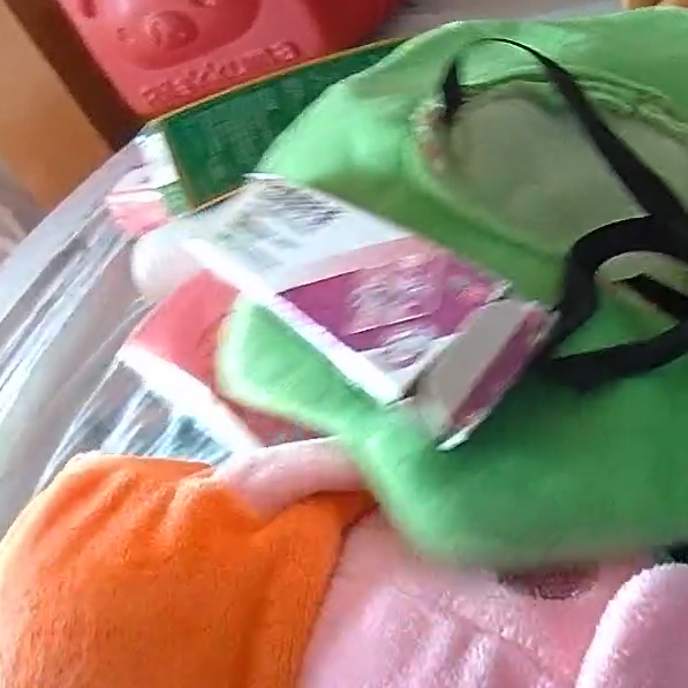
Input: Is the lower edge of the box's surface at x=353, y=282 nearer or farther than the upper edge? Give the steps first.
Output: Normal (right, down, forward): (-0.51, -0.57, -0.64)
Result: Nearer
